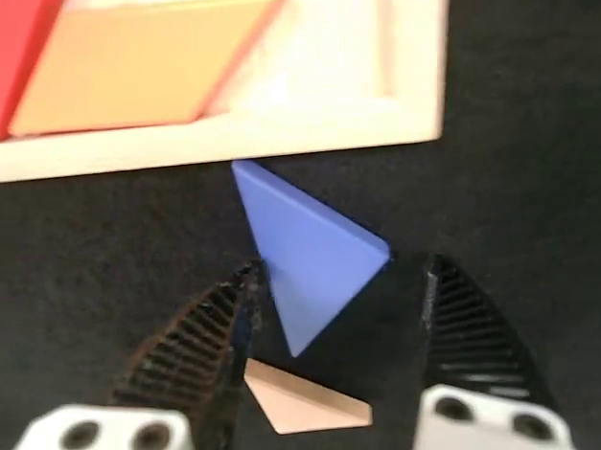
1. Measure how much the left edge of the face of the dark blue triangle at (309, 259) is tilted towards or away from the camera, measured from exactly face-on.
away from the camera by 11 degrees
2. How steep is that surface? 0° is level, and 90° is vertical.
5 degrees
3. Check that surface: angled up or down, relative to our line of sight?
down
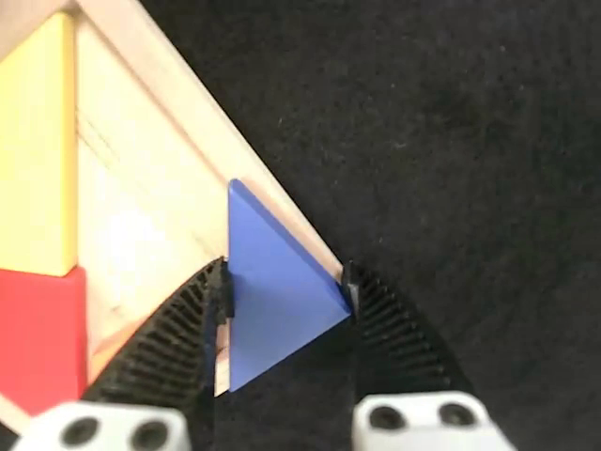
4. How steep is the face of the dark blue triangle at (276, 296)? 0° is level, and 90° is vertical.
8 degrees
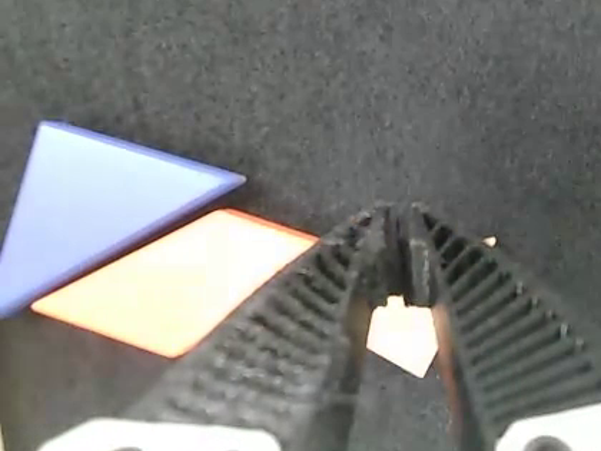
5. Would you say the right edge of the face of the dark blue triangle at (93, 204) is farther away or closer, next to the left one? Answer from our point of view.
closer
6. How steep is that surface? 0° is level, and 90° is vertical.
2 degrees
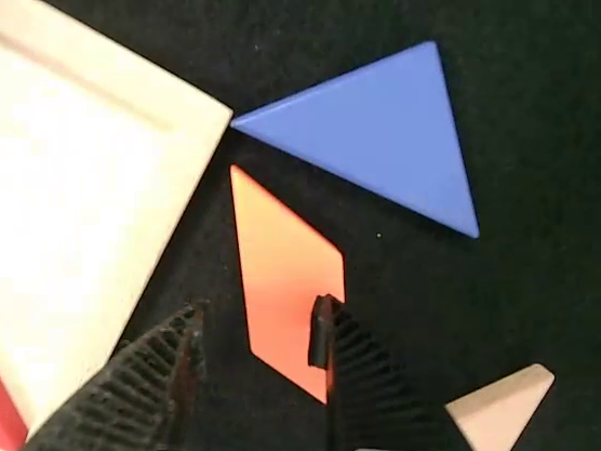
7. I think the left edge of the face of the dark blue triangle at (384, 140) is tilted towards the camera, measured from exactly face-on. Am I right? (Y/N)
Y
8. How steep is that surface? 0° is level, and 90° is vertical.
1 degree
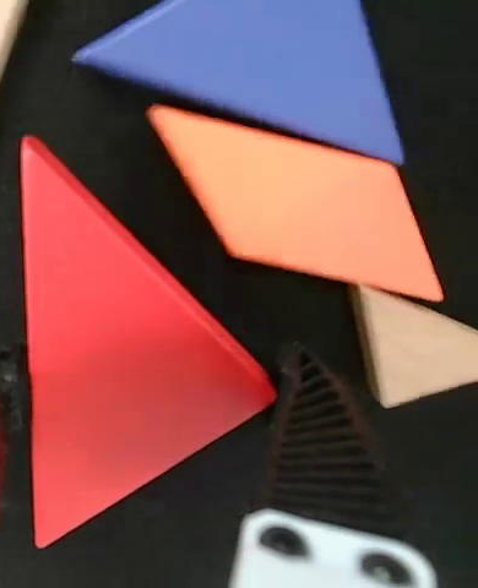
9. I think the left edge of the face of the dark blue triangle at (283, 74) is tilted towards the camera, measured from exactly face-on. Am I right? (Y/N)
Y
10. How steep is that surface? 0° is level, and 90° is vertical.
2 degrees
